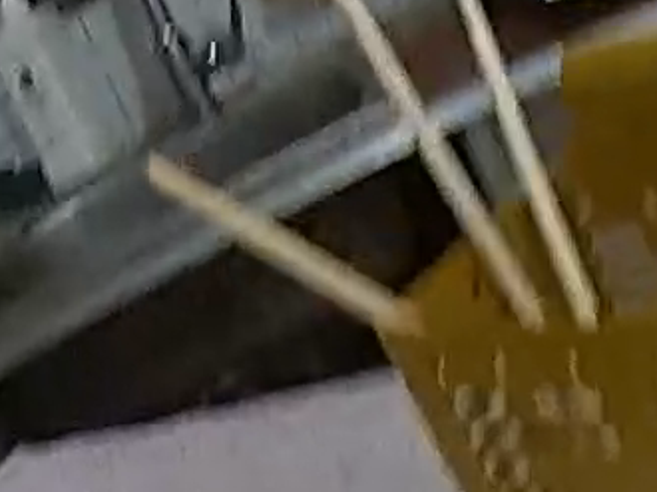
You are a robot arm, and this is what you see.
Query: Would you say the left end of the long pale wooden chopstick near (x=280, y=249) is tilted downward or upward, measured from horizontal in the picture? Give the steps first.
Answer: Ends: left (x=144, y=164); right (x=418, y=332)
Result: Upward
